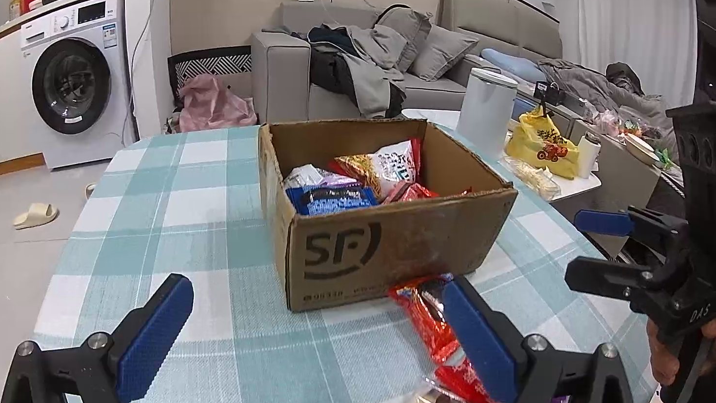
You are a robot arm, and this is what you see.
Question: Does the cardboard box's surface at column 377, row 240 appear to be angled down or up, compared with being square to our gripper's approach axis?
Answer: down

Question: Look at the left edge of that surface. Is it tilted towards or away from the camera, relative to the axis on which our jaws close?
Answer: towards the camera

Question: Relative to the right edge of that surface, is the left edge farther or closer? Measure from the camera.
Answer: closer

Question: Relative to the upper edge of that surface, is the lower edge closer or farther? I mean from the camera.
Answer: farther

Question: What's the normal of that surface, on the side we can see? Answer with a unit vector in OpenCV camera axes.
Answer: (0.33, 0.58, -0.74)

